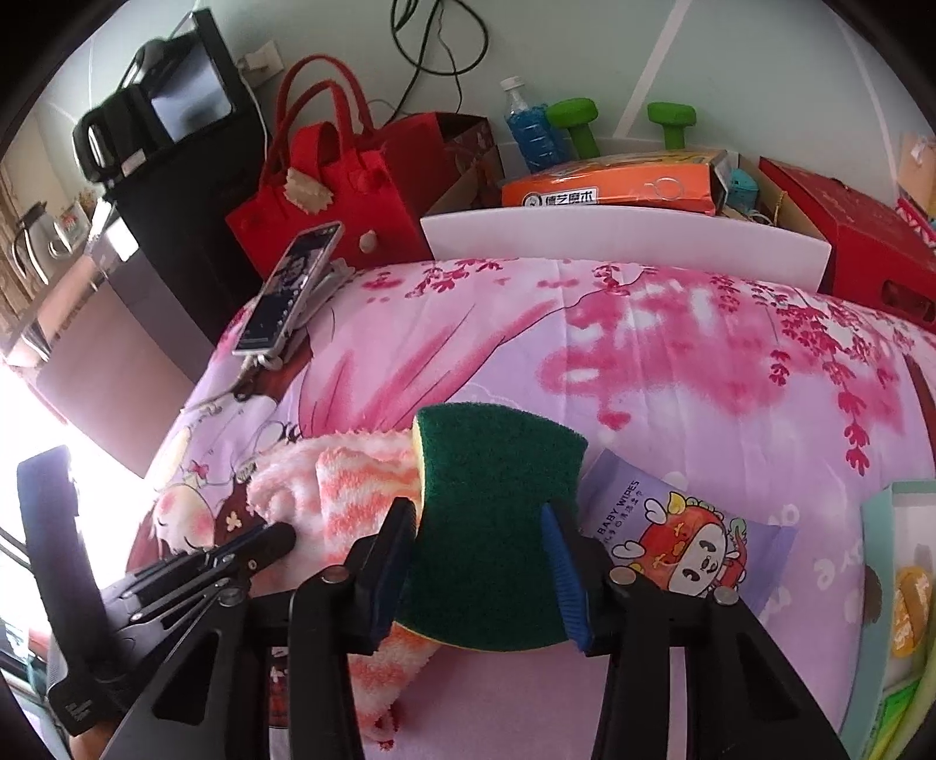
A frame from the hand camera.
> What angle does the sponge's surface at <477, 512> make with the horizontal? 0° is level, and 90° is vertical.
21 deg
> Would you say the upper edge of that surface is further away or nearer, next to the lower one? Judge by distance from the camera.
further away
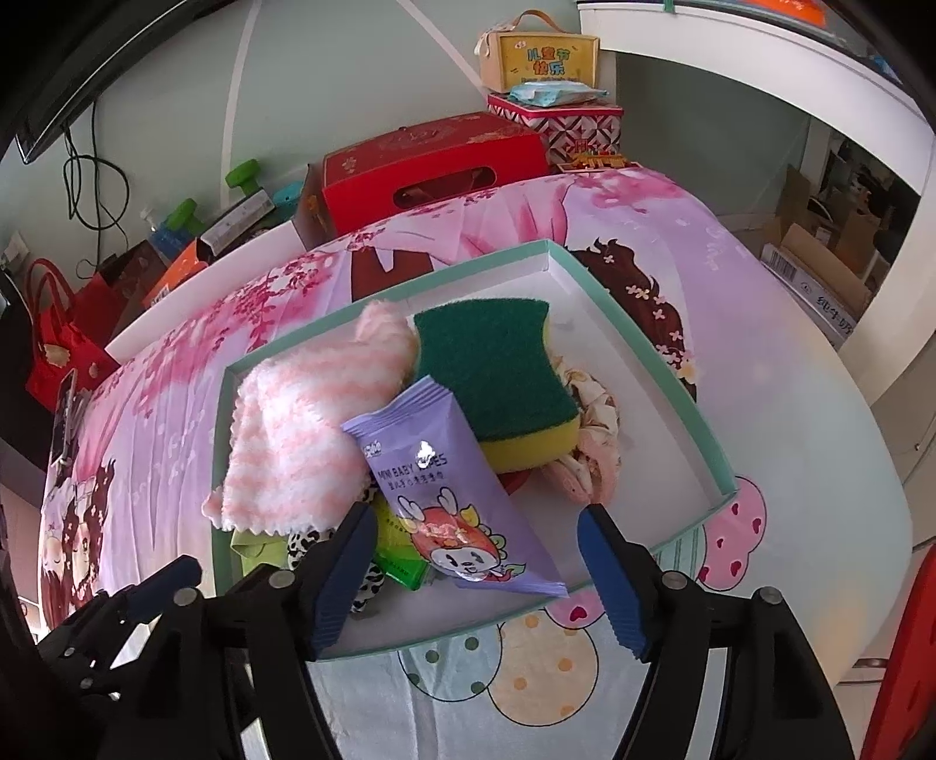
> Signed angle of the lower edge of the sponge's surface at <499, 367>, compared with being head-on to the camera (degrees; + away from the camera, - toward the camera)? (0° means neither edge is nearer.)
-47
